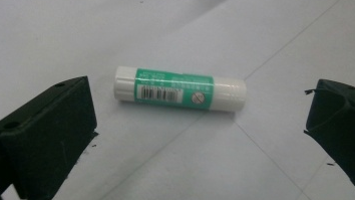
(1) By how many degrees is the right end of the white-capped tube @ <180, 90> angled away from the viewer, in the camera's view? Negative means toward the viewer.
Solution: 5
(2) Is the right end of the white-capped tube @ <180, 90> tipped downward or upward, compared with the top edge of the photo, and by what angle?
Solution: down by 7 degrees
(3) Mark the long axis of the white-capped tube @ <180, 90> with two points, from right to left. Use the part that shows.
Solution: <245, 97> and <114, 82>
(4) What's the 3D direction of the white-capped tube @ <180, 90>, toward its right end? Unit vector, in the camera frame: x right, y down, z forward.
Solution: x=0.99, y=0.11, z=0.06
